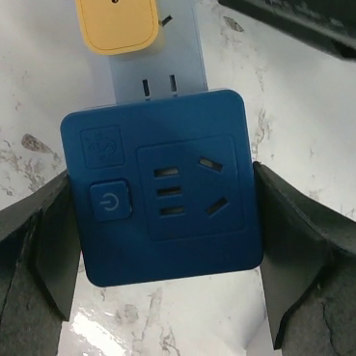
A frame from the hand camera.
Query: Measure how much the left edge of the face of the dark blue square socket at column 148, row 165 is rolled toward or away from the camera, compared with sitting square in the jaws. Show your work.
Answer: Normal (right, down, forward): (0.01, 0.22, -0.97)
Line between the fingertips: (1.00, -0.01, 0.01)
Result: 0°.
